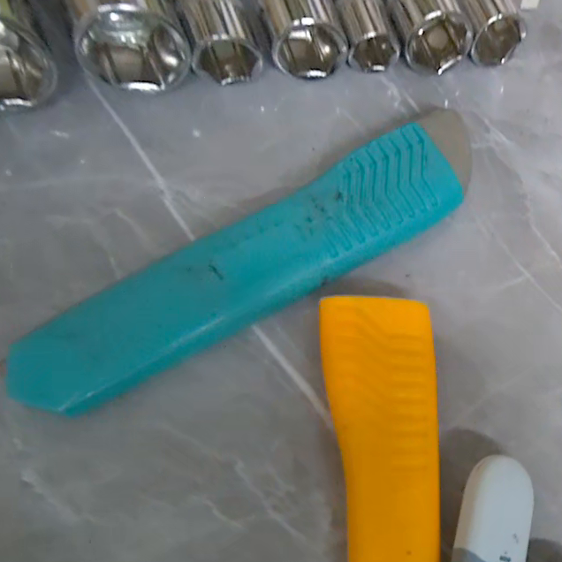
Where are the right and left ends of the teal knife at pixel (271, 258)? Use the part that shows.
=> (474, 146) and (14, 400)
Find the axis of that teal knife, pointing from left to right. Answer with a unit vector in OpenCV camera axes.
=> [0.83, -0.52, 0.19]
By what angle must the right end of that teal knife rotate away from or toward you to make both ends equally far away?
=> Turn it toward me by 13°
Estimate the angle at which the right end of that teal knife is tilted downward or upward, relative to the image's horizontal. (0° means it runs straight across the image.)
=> Upward by 29°
